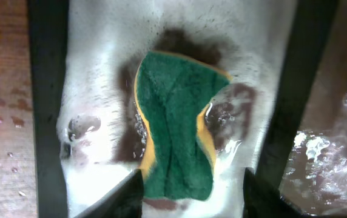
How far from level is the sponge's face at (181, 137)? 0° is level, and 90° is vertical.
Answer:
8°
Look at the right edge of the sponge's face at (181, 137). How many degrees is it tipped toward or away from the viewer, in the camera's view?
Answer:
3° toward
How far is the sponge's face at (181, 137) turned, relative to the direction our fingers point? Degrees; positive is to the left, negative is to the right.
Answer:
-2
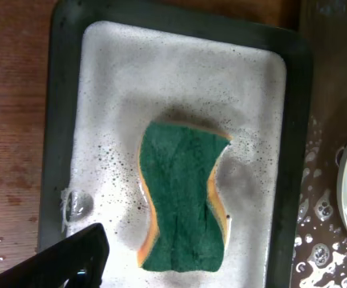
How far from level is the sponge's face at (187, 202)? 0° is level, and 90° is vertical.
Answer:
2°
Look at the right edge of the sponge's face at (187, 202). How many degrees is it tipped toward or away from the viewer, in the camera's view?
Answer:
6° away
